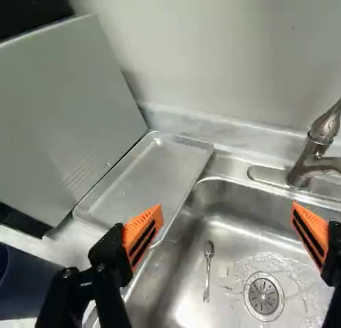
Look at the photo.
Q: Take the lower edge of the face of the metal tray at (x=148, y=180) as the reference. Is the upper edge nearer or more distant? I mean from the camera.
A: more distant
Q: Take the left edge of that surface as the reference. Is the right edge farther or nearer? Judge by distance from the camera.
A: nearer
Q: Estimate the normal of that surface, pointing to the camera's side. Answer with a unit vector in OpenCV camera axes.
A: [-0.25, -0.66, -0.71]
